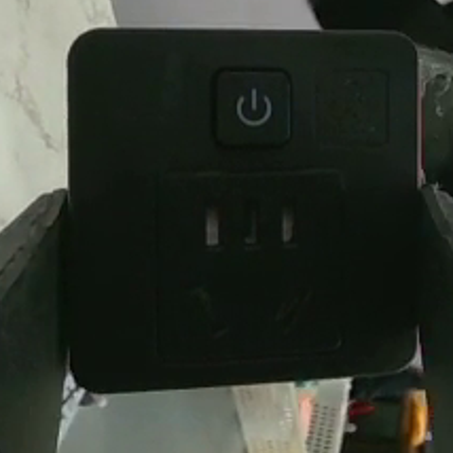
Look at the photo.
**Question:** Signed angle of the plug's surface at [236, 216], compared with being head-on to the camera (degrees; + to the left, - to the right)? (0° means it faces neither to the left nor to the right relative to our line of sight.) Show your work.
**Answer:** Normal (right, down, forward): (0.12, 0.16, -0.98)
Result: -7

